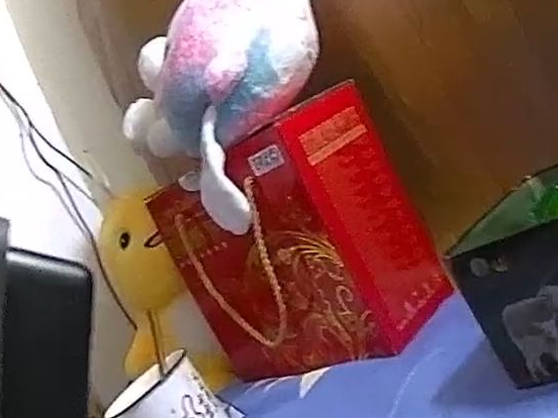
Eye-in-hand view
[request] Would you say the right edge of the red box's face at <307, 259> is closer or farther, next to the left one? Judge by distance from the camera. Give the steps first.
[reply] Normal (right, down, forward): (-0.61, 0.41, -0.68)
Result: Closer
